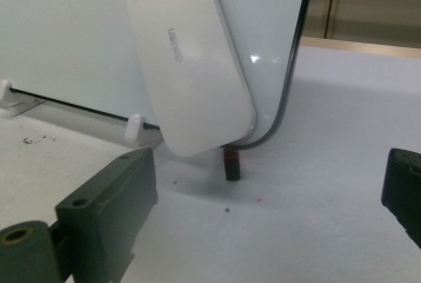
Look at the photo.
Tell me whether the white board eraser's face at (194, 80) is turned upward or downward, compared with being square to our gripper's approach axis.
upward
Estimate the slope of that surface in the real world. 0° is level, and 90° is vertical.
51°
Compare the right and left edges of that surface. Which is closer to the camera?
the right edge
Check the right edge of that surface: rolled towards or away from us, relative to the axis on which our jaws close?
towards us
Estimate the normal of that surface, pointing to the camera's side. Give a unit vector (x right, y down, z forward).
(-0.37, 0.02, -0.93)
